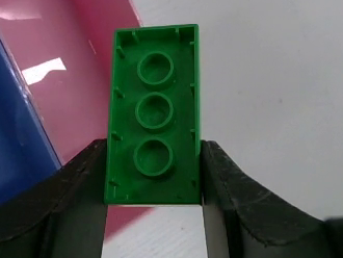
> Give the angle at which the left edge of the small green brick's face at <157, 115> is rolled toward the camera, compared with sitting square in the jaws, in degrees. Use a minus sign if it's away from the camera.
-8
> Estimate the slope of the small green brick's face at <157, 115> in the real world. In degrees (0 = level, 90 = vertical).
40°
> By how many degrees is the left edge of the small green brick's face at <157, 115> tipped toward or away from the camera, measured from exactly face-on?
Away by 10°
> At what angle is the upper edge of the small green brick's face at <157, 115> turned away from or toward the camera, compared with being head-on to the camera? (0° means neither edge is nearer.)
Away by 18°
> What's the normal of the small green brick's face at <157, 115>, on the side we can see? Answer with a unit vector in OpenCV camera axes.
(-0.13, -0.27, -0.95)
